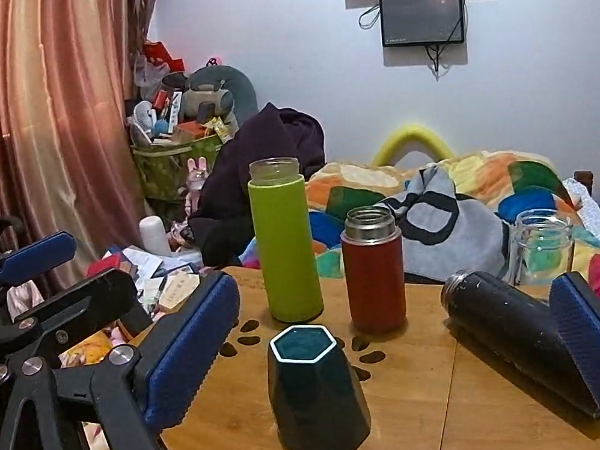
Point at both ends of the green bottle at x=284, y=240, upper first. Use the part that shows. x=273, y=158 and x=298, y=322
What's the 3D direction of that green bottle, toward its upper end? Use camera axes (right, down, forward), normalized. x=-0.11, y=-0.94, z=-0.33
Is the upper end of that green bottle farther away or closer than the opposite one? closer
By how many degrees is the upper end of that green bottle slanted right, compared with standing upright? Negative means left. 0
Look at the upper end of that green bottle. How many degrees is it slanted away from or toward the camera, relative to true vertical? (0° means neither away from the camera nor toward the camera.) 2° away
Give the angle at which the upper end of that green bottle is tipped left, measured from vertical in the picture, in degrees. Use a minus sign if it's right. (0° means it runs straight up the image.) 9
